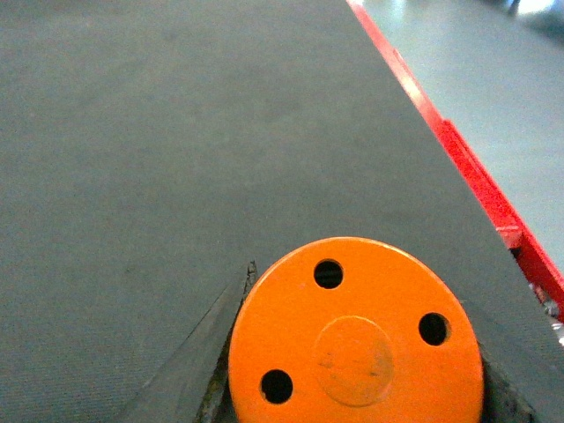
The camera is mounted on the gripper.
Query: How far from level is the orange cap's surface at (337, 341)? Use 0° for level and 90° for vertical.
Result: 27°
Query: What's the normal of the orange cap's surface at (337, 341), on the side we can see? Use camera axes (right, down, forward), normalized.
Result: [-0.04, -0.29, -0.96]
